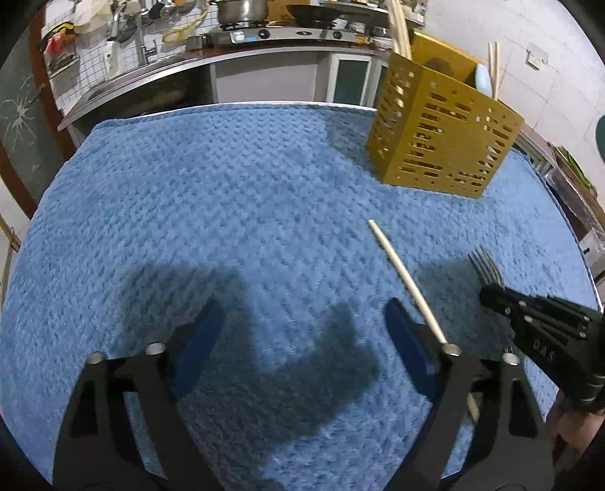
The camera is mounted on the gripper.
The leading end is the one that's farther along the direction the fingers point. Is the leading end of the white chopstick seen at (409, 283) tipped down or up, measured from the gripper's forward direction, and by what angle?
42 degrees up.
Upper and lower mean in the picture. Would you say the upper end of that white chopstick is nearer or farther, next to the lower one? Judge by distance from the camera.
Farther.
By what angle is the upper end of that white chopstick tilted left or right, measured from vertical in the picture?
31 degrees left.
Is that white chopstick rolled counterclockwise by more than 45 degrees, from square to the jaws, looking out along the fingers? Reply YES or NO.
NO
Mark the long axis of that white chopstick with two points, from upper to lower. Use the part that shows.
(369, 219) and (445, 348)
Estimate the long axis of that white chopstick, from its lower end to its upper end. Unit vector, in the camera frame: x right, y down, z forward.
(-0.38, -0.79, 0.48)
